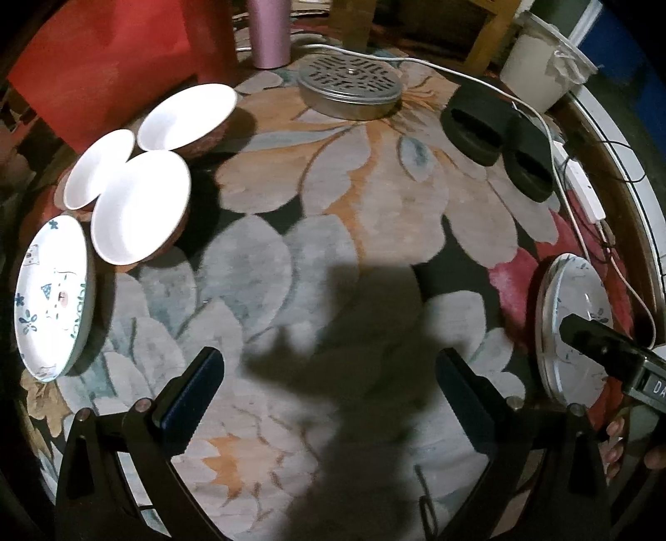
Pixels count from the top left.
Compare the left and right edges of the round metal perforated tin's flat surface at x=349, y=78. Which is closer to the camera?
The left edge
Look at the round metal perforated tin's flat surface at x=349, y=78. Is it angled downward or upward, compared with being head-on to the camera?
Upward
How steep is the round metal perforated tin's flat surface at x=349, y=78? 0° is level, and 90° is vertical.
1°
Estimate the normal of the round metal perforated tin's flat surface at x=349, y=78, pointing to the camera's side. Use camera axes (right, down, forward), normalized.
[0.10, -0.32, -0.94]
